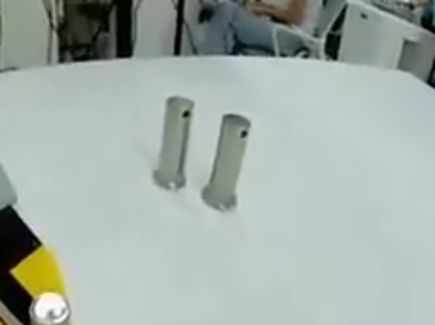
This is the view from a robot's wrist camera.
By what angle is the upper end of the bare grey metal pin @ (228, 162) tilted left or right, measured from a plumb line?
0 deg
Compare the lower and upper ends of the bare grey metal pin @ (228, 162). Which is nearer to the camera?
the upper end
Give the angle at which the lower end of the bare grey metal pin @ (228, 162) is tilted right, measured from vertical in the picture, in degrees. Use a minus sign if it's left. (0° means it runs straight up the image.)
-13
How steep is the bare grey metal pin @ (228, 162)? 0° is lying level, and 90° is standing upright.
89 deg
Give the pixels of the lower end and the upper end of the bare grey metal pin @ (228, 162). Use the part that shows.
(216, 209) and (238, 116)
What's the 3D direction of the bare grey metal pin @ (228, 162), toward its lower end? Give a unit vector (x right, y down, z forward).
(-0.21, 0.85, 0.48)
